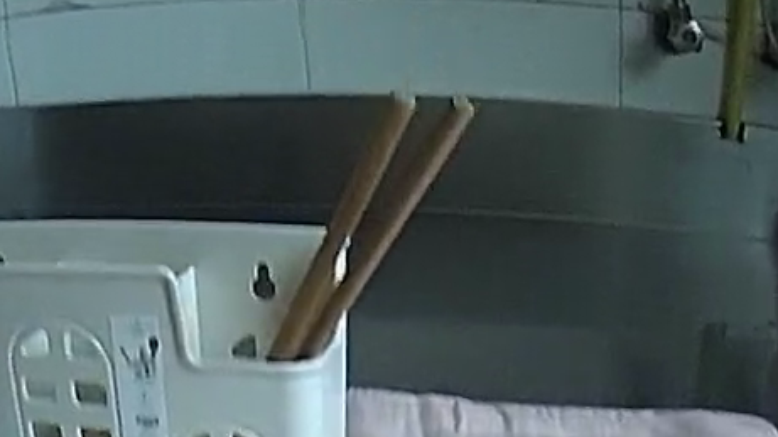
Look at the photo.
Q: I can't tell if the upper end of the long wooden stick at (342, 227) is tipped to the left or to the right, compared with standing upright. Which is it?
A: right
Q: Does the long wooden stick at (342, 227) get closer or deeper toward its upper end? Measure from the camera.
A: closer
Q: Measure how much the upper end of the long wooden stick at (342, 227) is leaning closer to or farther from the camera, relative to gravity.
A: closer by 33°
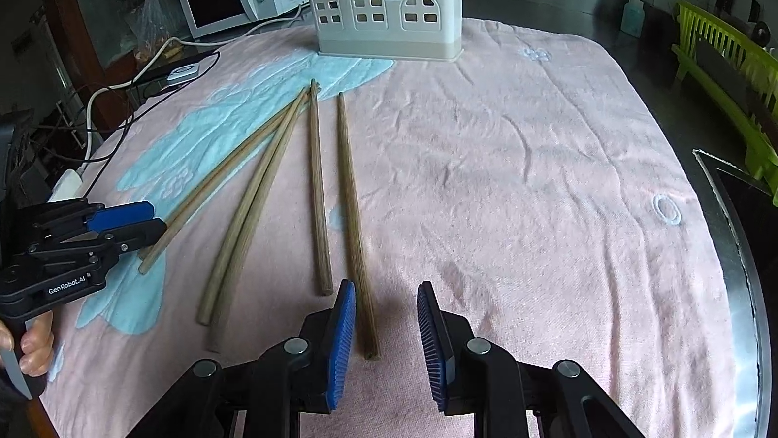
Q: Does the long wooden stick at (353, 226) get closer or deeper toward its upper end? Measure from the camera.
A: deeper
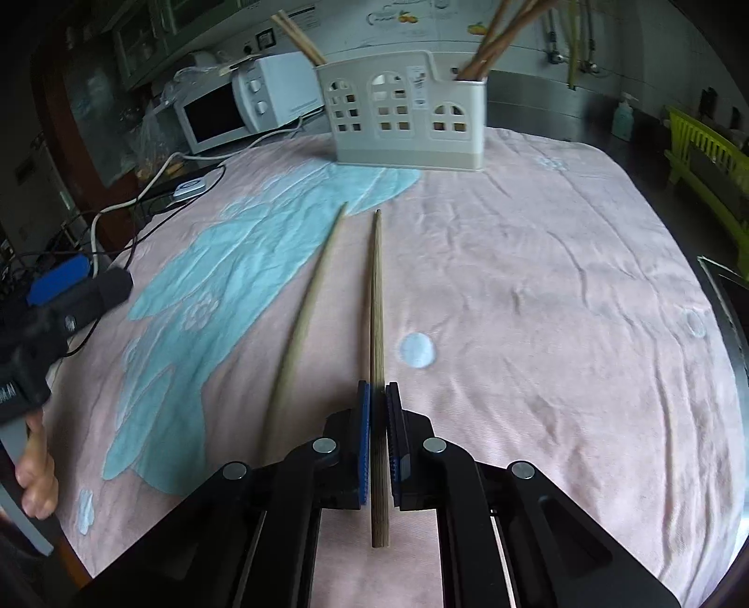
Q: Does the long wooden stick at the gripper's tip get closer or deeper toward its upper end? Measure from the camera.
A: deeper
